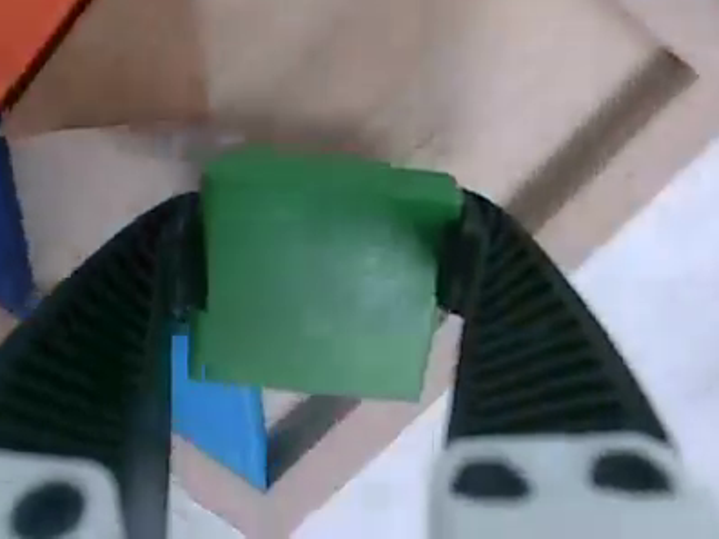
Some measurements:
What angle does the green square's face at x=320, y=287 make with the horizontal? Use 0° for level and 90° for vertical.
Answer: 3 degrees
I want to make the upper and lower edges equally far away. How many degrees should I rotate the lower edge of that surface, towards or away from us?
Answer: turn it 31 degrees towards us
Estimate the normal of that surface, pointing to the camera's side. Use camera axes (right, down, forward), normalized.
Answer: x=0.01, y=0.50, z=-0.87
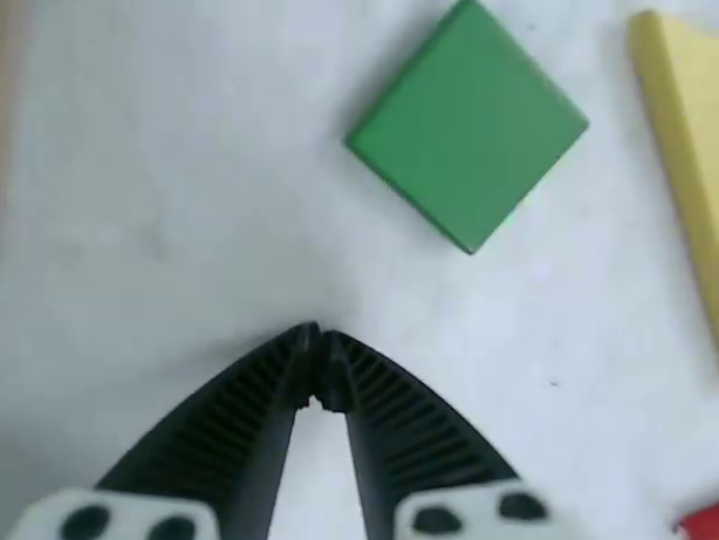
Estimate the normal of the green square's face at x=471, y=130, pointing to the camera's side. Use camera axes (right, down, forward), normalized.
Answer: x=0.14, y=0.18, z=-0.97
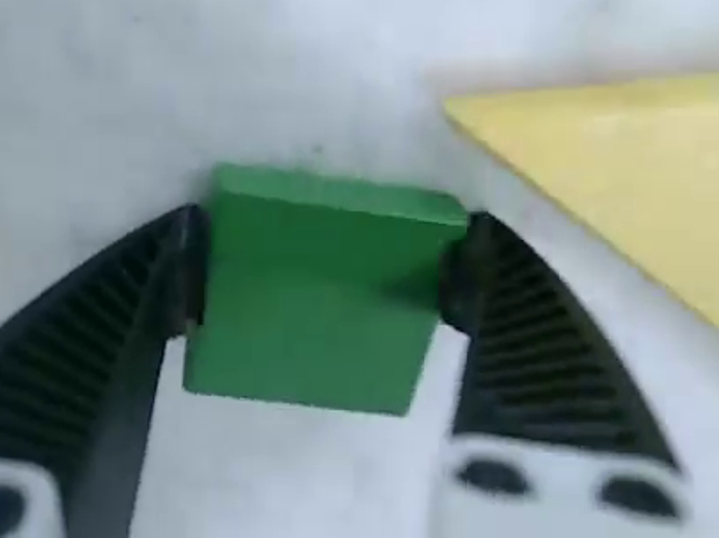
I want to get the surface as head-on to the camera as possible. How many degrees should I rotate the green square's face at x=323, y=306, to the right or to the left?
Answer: turn it 1 degree left
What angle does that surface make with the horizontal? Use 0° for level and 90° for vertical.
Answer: 3 degrees
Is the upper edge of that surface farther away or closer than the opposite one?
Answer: closer
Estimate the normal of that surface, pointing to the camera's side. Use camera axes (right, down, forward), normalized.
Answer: x=0.05, y=0.61, z=-0.79
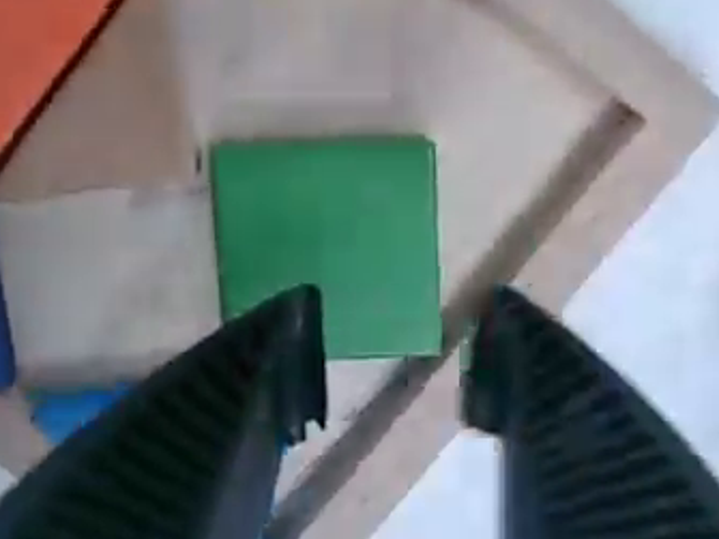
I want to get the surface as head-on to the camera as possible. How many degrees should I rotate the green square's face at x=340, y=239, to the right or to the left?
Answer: turn it 1 degree right
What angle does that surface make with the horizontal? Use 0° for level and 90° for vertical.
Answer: 3 degrees
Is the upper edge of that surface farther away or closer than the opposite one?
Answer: closer
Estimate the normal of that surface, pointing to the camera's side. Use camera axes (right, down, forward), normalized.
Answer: x=-0.01, y=0.26, z=-0.96
